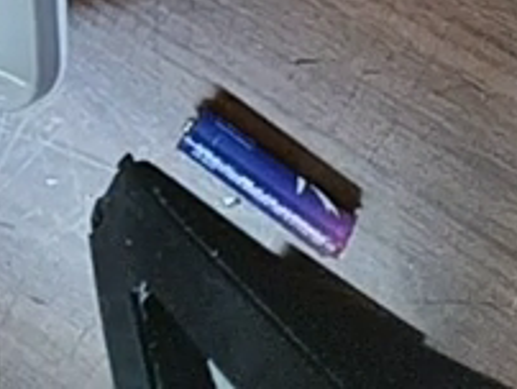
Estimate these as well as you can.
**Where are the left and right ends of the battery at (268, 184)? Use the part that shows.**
(188, 124) and (348, 244)

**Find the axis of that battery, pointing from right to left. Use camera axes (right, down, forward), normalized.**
[-0.79, -0.60, -0.13]

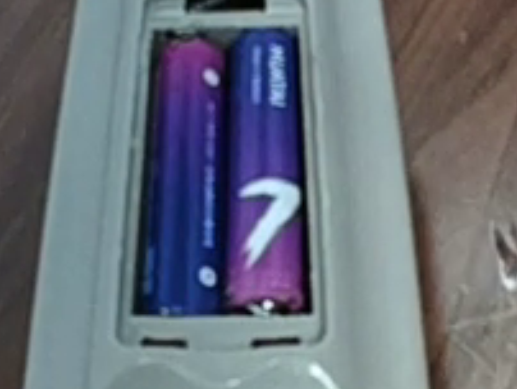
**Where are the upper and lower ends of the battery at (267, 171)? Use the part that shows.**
(267, 29) and (266, 313)

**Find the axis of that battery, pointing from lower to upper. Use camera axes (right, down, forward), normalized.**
[0.01, -0.85, 0.53]

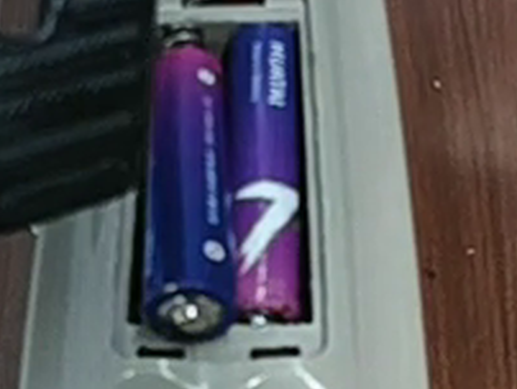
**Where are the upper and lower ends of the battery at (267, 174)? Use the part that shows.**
(257, 25) and (276, 322)

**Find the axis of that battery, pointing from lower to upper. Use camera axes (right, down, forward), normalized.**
[-0.05, -0.89, 0.46]

